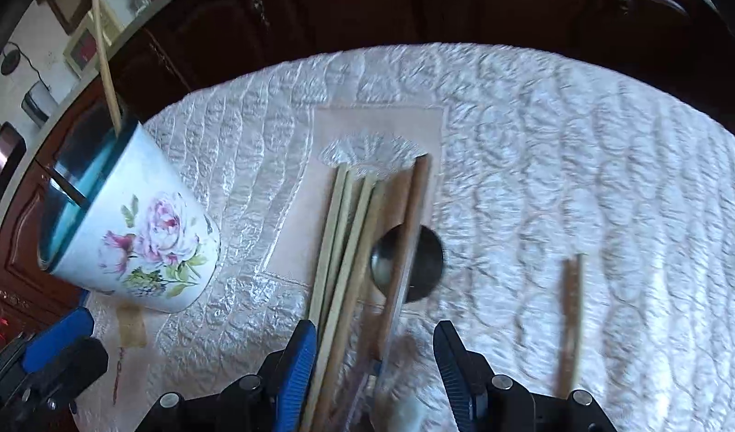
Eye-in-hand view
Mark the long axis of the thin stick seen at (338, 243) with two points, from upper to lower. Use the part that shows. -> (353, 170) and (324, 317)
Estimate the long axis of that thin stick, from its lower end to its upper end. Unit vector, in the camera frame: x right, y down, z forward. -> [0.14, -0.86, 0.49]
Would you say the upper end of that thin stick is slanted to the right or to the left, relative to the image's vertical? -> right
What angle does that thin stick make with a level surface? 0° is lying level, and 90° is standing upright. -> 2°
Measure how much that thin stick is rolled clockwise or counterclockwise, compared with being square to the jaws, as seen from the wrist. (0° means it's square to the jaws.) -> 9° CW
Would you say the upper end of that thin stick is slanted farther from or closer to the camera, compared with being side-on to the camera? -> farther
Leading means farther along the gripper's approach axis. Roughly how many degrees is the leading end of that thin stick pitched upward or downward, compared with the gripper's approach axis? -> 54° up
